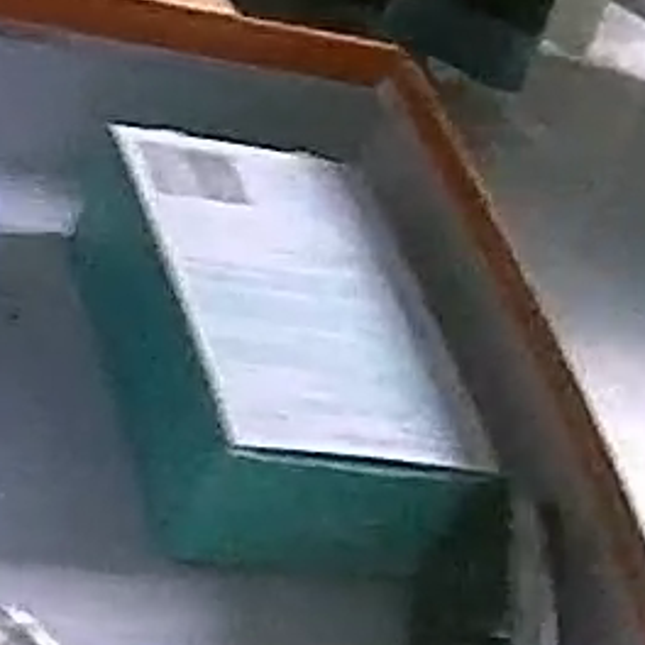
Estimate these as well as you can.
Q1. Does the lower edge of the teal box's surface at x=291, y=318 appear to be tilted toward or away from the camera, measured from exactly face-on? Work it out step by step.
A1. Normal (right, down, forward): [0.40, -0.74, -0.53]
Result: toward the camera

